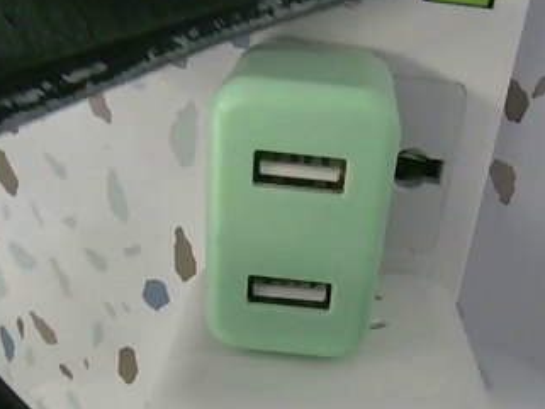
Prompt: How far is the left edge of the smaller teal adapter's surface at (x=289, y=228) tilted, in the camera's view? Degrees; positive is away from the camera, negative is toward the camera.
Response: 5

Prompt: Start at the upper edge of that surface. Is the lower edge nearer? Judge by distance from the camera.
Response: nope

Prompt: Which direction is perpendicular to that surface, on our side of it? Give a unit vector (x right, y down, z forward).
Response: [-0.11, 0.28, -0.95]

